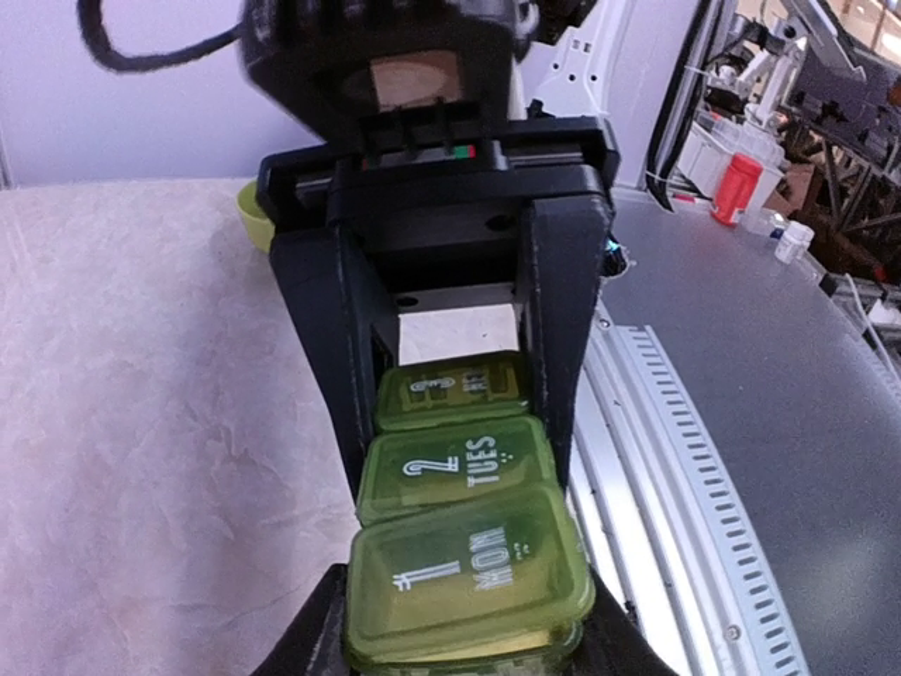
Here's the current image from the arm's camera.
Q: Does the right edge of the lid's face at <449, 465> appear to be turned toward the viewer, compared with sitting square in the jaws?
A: Yes
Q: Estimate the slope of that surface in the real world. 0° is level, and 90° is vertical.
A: 21 degrees
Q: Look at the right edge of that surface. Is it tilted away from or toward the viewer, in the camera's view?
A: Toward
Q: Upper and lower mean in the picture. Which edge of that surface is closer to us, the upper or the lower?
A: Lower
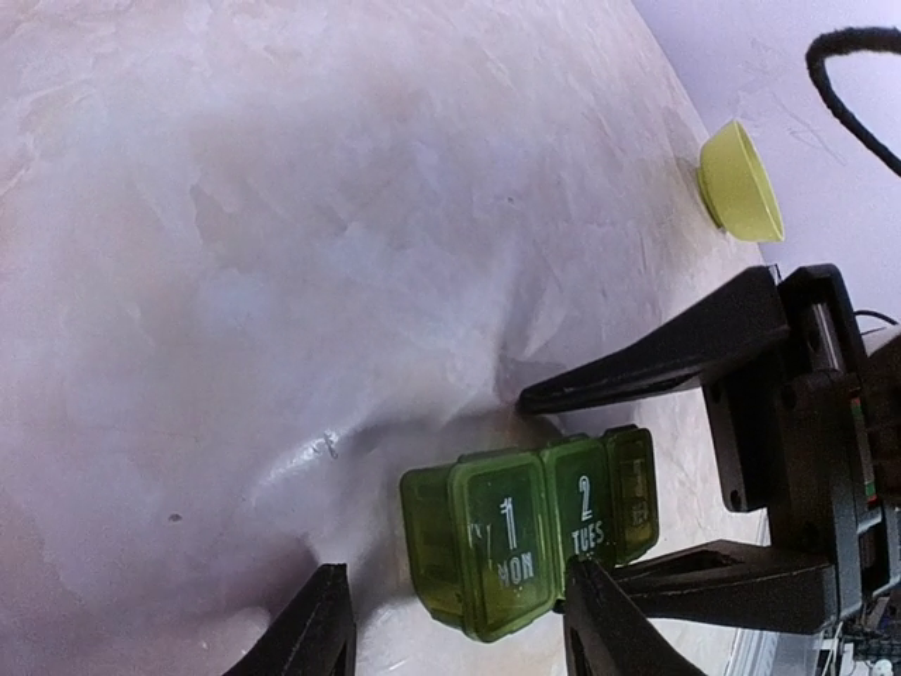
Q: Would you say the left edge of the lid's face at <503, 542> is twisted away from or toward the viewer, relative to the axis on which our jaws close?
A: Toward
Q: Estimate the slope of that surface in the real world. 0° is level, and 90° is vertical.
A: 4 degrees
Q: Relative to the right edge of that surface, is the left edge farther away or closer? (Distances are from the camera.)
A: Closer
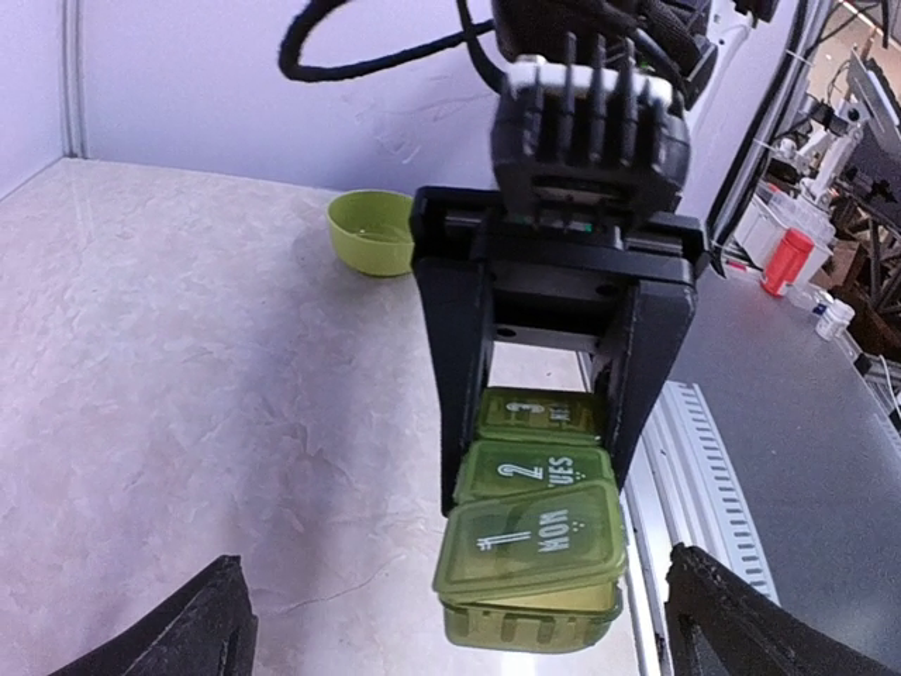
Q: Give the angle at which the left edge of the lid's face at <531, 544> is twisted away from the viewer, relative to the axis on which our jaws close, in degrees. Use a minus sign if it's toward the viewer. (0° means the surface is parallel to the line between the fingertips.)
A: 8
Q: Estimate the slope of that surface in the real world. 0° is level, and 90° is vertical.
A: 26 degrees
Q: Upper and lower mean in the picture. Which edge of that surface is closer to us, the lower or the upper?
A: Lower
